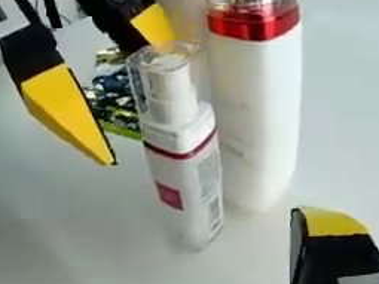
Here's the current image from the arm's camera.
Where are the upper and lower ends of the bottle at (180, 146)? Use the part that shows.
(157, 44) and (201, 248)
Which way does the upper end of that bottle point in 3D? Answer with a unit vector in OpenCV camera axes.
(-0.17, -0.83, -0.54)
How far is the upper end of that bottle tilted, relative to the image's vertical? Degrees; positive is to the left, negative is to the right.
12
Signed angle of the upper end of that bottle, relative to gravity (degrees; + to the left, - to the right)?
2
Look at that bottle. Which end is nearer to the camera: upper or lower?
upper
